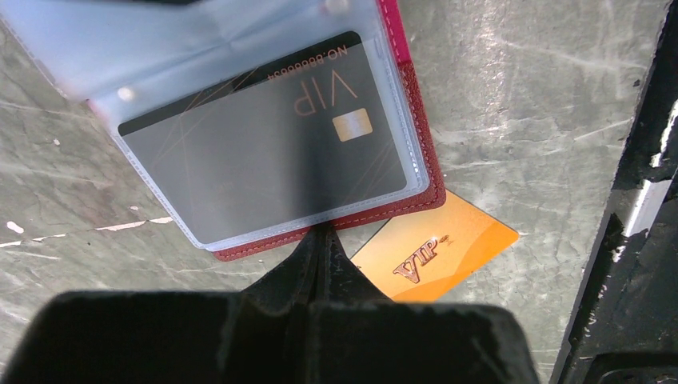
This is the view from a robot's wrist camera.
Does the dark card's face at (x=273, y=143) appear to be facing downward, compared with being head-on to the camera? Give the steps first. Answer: Normal (right, down, forward): (-0.04, 0.54, -0.84)
Result: Yes.
